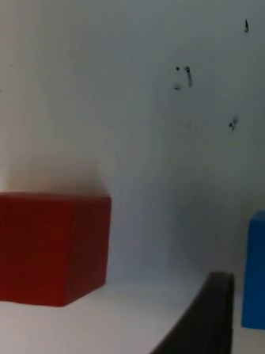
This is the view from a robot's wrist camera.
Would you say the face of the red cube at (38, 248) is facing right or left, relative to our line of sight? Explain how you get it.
Normal (right, down, forward): [-0.31, -0.05, -0.95]
Result: left

